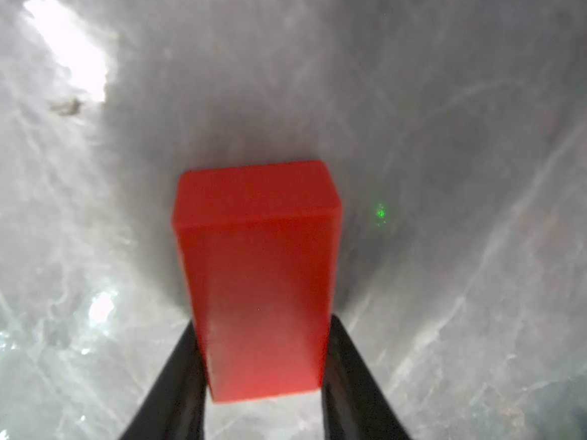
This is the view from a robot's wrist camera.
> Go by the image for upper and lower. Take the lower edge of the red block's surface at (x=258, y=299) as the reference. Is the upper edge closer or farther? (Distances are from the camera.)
closer
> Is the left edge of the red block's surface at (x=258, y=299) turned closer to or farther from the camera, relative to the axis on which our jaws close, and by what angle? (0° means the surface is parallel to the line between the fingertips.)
6 degrees closer
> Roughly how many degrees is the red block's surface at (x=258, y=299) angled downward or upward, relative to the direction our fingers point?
1 degree down
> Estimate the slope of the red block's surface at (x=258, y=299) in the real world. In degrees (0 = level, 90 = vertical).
3 degrees
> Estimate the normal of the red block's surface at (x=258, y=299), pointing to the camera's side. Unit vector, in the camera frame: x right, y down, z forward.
[0.15, 0.65, -0.75]
